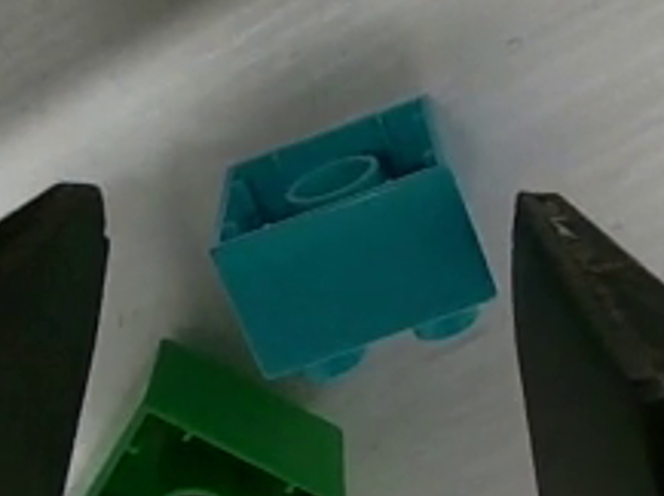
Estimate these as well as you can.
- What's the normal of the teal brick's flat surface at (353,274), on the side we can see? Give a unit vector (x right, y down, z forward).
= [0.00, 0.36, -0.93]
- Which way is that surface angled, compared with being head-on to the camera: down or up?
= down
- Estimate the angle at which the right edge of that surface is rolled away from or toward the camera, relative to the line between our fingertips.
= 1 degree away from the camera
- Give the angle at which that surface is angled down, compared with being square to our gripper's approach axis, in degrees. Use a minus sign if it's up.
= -37
